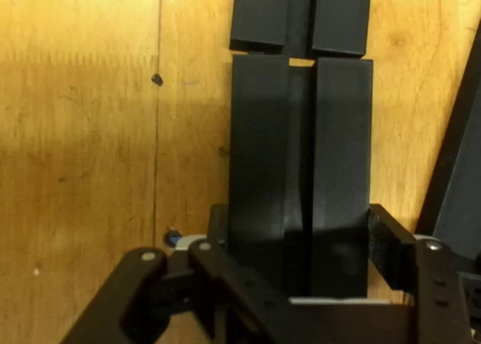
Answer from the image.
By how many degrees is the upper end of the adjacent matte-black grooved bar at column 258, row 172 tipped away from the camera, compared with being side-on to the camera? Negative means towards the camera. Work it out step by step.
Ends: upper column 262, row 55; lower column 254, row 288
Axis, lower to upper (right, down, forward): [0.04, -1.00, 0.05]
Result: 3
